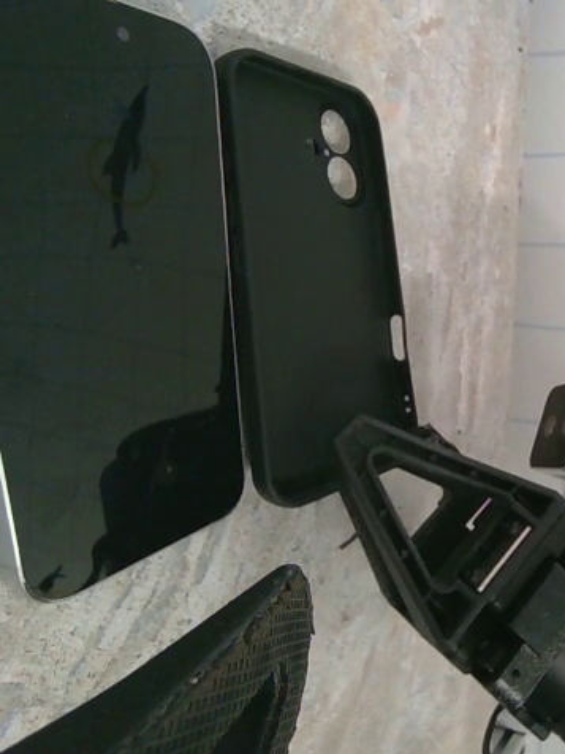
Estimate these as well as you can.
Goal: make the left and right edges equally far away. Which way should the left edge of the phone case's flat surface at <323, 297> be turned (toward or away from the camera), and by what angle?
turn it 50 degrees away from the camera

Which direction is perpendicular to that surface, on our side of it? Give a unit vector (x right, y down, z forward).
(0.72, 0.03, -0.69)

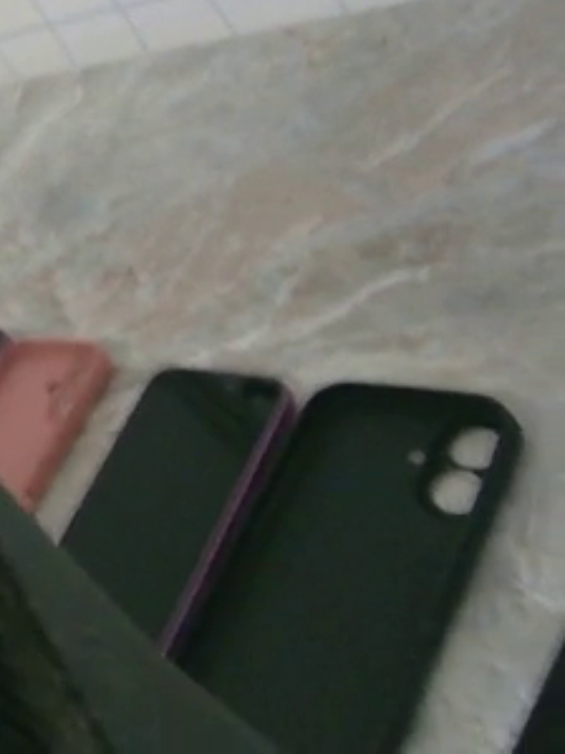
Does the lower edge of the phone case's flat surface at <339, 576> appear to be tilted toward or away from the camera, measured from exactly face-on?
toward

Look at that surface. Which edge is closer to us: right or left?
right

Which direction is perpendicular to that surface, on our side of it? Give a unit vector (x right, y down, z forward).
(-0.42, -0.61, -0.67)

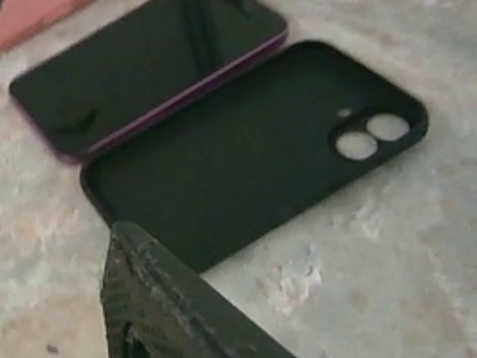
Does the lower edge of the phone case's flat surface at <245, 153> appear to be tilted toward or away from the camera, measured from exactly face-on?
toward

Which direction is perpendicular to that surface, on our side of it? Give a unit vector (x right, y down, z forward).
(0.02, -0.54, -0.84)

